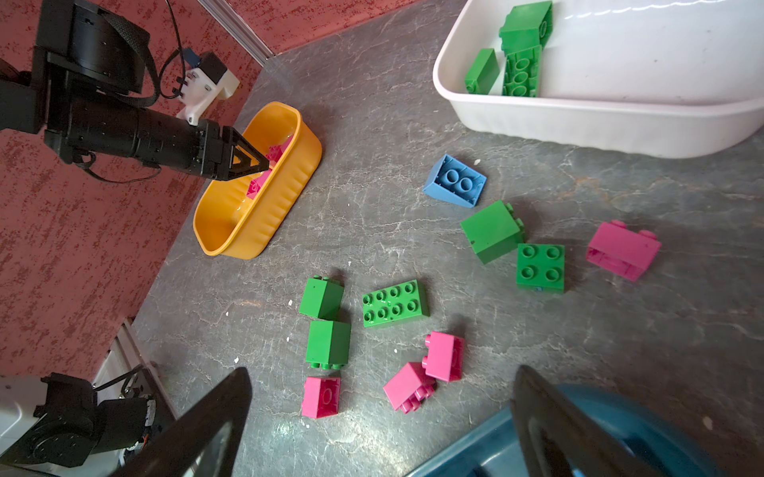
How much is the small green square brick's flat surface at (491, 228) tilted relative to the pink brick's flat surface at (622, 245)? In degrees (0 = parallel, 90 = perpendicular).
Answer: 0°
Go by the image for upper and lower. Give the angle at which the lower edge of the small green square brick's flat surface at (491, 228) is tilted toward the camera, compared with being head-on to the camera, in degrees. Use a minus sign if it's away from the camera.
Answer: 22
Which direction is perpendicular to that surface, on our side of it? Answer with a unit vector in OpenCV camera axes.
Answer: (-0.51, -0.35, -0.79)
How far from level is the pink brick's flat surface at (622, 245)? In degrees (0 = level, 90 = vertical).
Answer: 1°
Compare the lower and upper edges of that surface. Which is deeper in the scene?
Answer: The upper edge
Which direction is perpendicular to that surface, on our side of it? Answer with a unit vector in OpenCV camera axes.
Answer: (-0.52, -0.35, -0.78)
